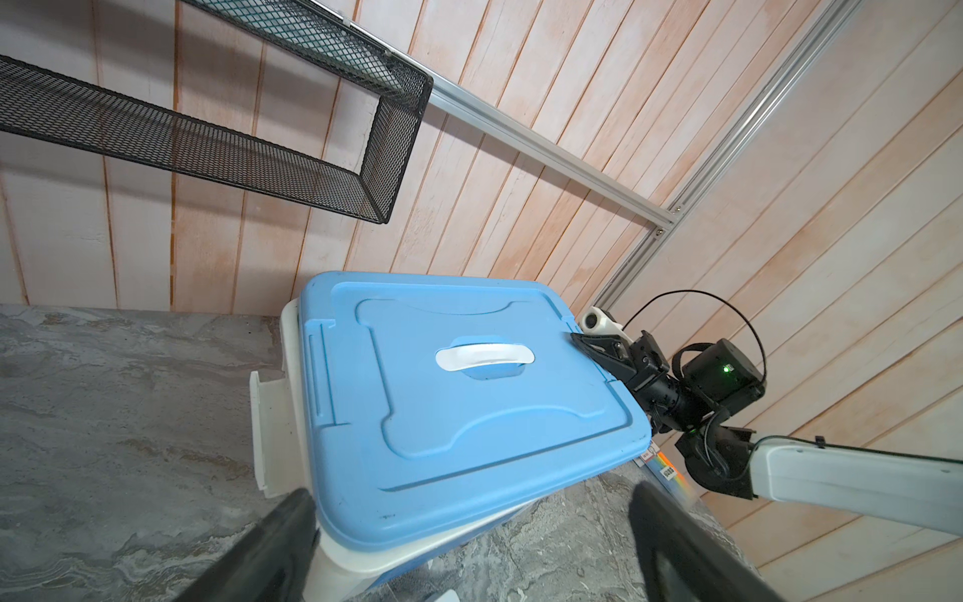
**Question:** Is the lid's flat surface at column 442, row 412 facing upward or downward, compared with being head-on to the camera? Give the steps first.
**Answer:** Normal (right, down, forward): [0.38, -0.73, -0.57]
Result: up

